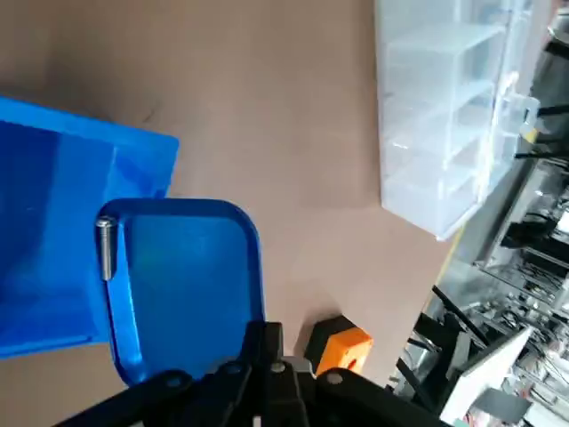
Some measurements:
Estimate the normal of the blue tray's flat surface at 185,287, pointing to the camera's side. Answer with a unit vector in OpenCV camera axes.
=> (-0.10, 0.17, -0.98)
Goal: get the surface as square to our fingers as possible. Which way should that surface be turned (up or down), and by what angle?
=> turn it up by 4°
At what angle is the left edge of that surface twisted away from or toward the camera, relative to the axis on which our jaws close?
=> away from the camera by 5°
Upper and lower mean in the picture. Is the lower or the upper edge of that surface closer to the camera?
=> the upper edge
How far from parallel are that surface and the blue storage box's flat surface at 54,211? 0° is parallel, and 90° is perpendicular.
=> 47°
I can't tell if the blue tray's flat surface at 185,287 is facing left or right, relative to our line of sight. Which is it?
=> left
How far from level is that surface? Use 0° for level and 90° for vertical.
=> 47°
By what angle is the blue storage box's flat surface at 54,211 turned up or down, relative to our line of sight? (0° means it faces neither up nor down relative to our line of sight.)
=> down by 22°
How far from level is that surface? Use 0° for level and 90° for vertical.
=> 1°
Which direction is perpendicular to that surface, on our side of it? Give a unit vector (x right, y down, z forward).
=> (0.61, 0.38, -0.69)
